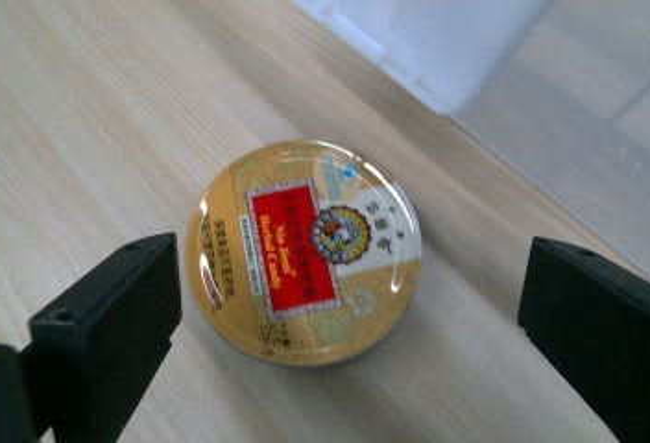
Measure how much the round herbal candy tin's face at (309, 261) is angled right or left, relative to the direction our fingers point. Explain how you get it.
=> Normal (right, down, forward): (0.01, -0.34, -0.94)
Fingers: (-0.04, -0.31, 0.95)
Result: 3 degrees left
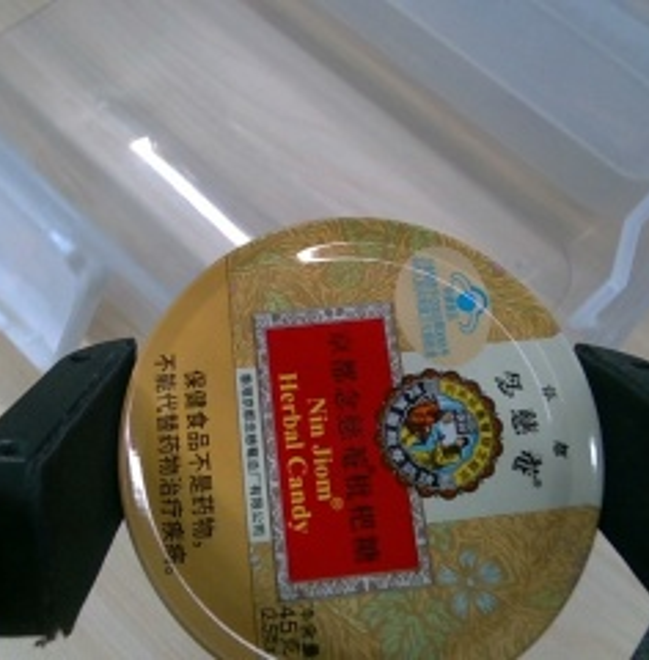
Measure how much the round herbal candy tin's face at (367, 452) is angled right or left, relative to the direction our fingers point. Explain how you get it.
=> Normal (right, down, forward): (0.06, -0.20, -0.98)
Fingers: (-0.06, -0.31, 0.95)
Result: 0 degrees
